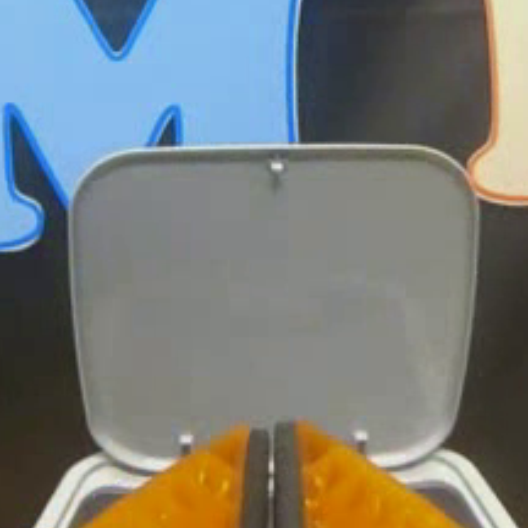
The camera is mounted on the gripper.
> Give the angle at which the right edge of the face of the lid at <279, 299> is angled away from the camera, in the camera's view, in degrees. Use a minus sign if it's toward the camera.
6
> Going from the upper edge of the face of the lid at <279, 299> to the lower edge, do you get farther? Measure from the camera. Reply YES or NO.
YES
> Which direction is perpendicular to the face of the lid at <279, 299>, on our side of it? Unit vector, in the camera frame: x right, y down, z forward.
(0.08, 0.38, -0.92)
